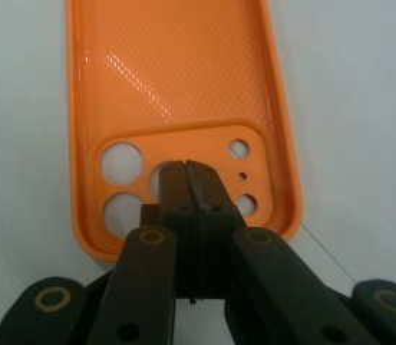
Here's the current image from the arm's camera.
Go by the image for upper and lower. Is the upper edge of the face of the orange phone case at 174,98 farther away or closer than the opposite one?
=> Farther away
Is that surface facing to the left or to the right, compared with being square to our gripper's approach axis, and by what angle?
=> To the left by 7°
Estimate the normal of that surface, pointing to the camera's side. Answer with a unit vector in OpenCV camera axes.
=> x=0.03, y=-0.16, z=-0.99
